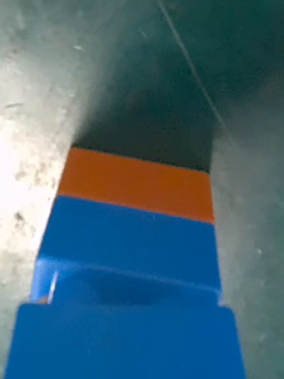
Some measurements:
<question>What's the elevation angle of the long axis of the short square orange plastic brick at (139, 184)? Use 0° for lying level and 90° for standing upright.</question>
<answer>0 degrees.</answer>
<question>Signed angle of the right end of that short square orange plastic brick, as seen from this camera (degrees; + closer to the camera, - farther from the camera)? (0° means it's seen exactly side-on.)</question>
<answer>-3</answer>
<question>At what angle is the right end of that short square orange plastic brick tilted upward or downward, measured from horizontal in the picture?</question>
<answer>12 degrees down.</answer>
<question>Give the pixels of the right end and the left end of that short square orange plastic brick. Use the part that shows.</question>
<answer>(217, 201) and (62, 169)</answer>
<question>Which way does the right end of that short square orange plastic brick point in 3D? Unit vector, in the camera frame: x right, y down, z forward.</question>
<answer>[0.98, 0.18, 0.07]</answer>
